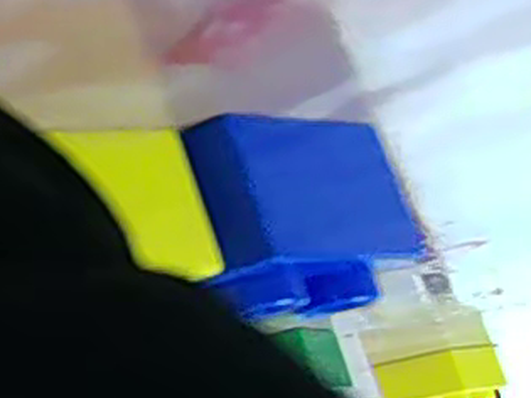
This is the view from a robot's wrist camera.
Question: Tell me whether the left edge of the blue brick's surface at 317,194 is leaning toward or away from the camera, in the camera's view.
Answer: Toward

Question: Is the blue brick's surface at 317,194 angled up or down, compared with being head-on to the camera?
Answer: Up

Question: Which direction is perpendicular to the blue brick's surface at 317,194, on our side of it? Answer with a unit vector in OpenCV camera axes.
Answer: [0.81, -0.36, -0.46]

